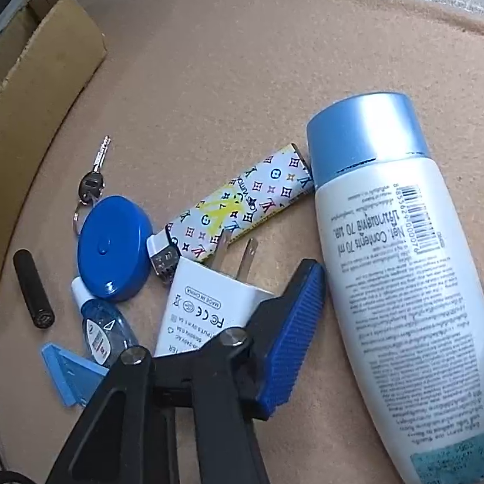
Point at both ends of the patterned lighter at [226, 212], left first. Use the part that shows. [149, 263] and [307, 164]
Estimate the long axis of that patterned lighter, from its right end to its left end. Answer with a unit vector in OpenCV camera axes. [-0.83, 0.50, 0.27]
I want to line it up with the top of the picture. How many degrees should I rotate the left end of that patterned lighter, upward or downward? Turn it 32 degrees upward.
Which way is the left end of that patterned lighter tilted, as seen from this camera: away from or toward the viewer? Away from the viewer.
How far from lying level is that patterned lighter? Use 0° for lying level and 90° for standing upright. 0 degrees.
